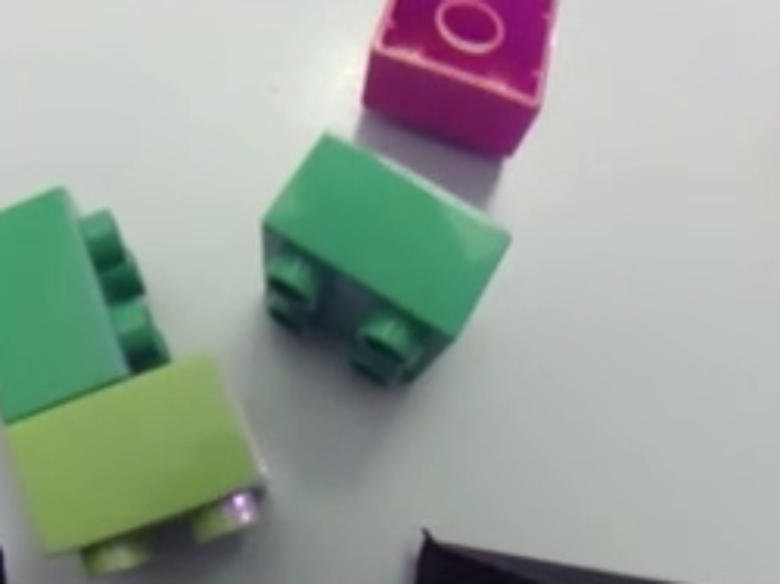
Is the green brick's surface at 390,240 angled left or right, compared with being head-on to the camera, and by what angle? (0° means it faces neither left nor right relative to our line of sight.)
Right by 9 degrees.
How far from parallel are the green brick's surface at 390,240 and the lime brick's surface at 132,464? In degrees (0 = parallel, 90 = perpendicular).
1 degree.
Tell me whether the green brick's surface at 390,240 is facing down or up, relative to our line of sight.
Up.
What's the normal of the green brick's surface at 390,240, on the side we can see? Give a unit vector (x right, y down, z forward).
x=0.15, y=-0.31, z=-0.94
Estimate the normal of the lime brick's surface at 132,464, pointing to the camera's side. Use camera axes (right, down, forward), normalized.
x=0.16, y=-0.33, z=-0.93
